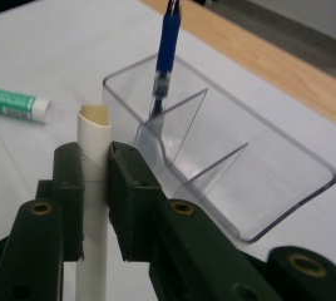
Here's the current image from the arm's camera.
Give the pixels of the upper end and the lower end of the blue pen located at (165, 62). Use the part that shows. (175, 0) and (156, 116)
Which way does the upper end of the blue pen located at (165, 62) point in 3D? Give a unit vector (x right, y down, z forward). (0.17, -0.86, -0.49)
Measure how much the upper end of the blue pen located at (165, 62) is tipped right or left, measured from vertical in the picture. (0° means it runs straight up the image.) Right by 9 degrees
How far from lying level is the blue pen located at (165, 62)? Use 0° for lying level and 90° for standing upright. 65 degrees
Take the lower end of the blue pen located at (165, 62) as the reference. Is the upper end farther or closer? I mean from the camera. Closer
